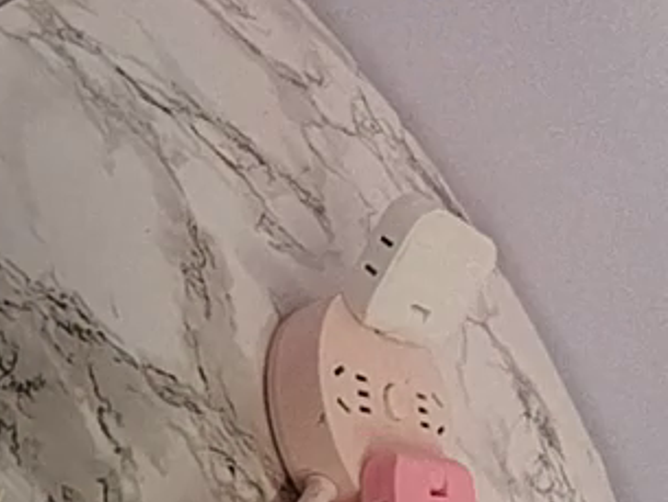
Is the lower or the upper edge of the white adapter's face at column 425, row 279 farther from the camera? the lower edge
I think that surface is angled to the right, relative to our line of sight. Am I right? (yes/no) yes
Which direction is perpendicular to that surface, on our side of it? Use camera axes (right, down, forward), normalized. (0.56, 0.47, -0.68)
